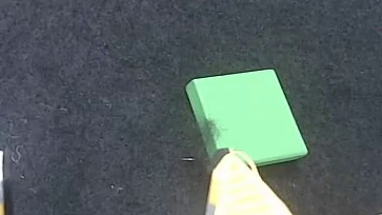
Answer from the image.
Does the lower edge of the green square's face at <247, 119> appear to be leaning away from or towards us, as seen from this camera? towards us
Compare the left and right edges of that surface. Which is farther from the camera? the right edge
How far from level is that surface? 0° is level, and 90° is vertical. 1°
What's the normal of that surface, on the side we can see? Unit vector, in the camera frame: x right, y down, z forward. (0.39, -0.34, -0.86)
